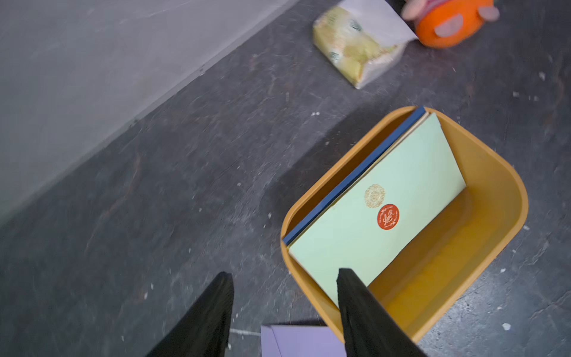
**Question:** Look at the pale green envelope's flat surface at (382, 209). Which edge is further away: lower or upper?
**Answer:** lower

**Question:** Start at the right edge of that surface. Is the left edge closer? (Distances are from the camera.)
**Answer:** yes

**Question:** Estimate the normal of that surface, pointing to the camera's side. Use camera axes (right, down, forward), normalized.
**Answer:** x=0.23, y=0.19, z=-0.96

